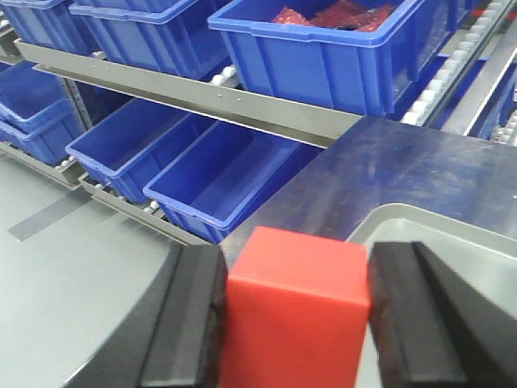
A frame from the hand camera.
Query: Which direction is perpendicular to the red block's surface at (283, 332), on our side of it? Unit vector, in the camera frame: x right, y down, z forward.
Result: (-0.08, 0.45, -0.89)
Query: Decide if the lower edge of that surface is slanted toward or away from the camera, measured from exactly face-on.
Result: away from the camera
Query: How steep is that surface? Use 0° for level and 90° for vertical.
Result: 78 deg
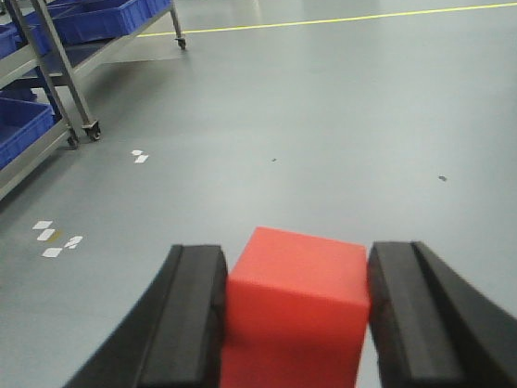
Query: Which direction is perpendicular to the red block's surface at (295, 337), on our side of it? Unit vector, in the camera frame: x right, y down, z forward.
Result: (-0.15, 0.36, -0.92)
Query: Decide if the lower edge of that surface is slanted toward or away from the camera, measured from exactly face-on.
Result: away from the camera
